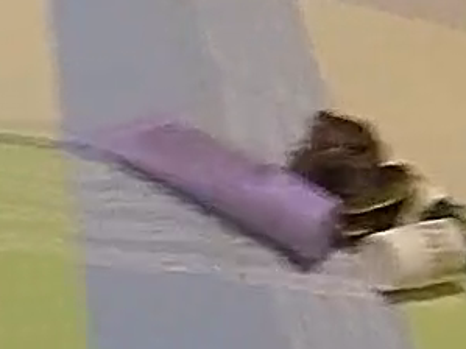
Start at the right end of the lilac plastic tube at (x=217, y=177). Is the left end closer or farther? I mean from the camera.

Farther.

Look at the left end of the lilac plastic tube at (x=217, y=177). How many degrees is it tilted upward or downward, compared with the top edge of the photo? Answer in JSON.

{"direction": "up", "degrees": 26}

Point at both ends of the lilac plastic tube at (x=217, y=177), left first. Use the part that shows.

(x=96, y=121) and (x=336, y=238)

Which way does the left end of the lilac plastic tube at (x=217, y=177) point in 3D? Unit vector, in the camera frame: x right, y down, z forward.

(-0.84, -0.38, 0.40)

